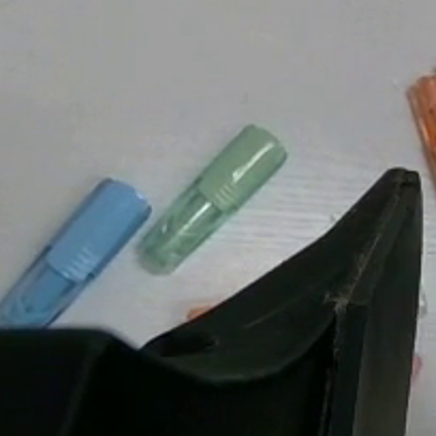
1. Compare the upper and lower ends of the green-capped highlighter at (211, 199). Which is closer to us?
lower
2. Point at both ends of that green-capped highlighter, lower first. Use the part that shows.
(146, 266) and (272, 135)
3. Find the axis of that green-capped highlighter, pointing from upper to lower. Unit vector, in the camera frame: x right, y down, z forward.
(-0.64, 0.71, -0.29)
